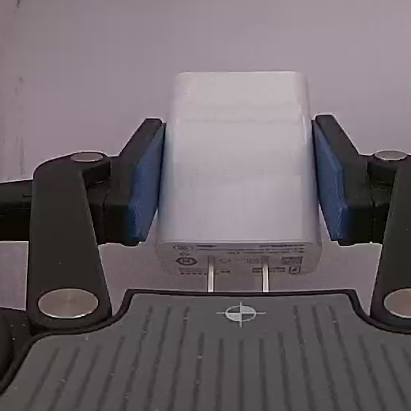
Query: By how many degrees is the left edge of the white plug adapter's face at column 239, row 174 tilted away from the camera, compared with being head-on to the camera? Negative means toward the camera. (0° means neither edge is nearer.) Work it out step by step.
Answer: Normal (right, down, forward): [-0.15, -0.48, -0.87]
Result: 7
